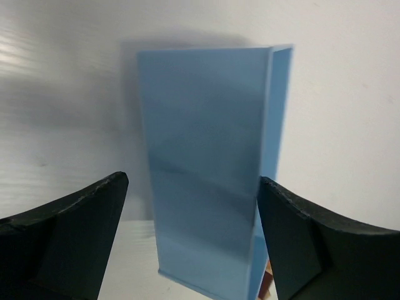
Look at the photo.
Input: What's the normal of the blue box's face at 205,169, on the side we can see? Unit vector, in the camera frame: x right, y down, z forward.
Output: (-0.37, 0.34, -0.86)
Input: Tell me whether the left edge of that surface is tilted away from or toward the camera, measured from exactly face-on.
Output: away from the camera
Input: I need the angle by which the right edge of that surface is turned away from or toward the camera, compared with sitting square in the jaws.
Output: 21° toward the camera
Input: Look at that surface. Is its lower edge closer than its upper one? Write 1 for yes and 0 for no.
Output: 0
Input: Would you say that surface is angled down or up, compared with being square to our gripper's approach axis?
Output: up
